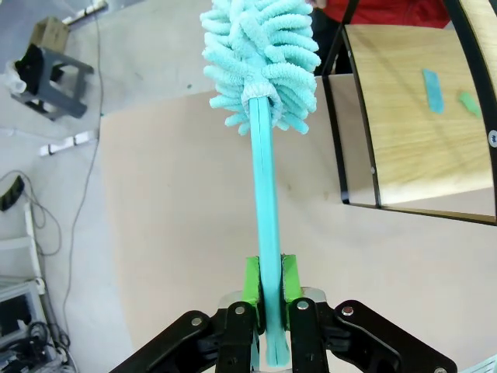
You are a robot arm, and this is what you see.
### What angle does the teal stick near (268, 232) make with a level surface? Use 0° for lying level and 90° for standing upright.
3°

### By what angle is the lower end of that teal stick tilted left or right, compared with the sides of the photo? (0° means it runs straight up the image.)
4° right

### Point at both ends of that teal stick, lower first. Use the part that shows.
(277, 366) and (258, 97)

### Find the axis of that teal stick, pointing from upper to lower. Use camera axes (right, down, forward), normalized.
(0.07, 0.99, -0.08)

